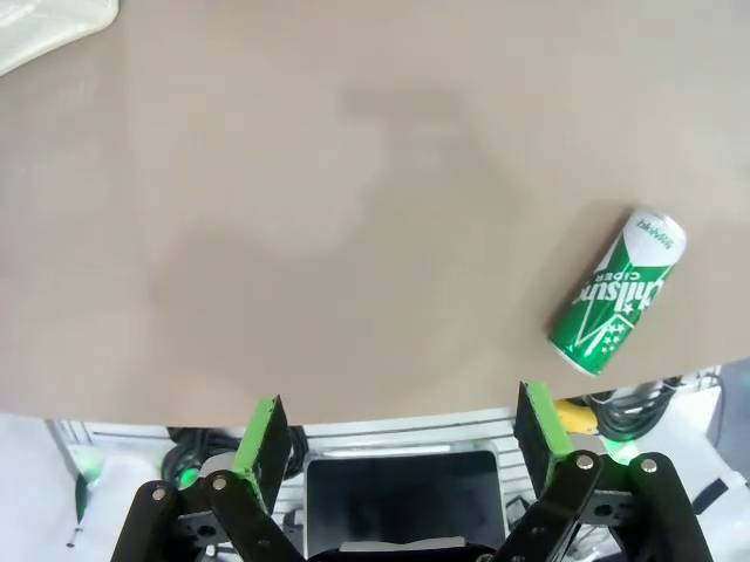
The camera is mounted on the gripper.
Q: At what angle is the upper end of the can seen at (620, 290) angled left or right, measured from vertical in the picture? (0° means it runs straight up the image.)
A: 33° right
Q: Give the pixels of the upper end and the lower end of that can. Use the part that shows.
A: (666, 215) and (570, 362)
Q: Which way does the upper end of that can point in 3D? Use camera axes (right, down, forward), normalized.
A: [0.51, -0.82, -0.26]
